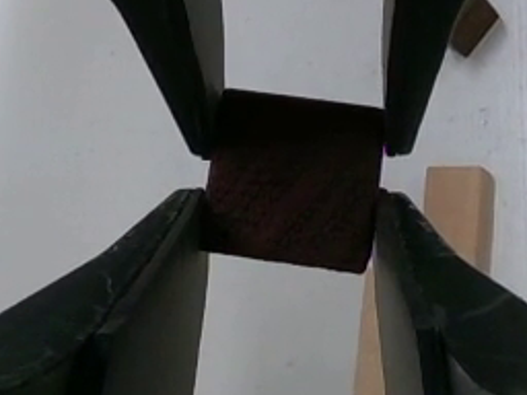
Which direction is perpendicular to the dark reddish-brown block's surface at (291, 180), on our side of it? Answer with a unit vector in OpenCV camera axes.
[-0.09, -0.10, -0.99]

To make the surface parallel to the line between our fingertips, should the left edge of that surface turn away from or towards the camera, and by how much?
Turn it 1° towards the camera.

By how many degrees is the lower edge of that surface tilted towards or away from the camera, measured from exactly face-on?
7° towards.

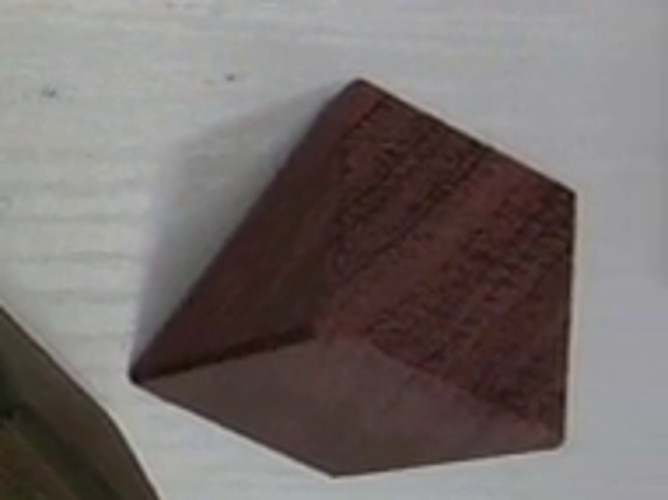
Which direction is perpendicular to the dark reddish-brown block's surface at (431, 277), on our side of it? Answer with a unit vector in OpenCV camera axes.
[0.67, -0.26, -0.70]

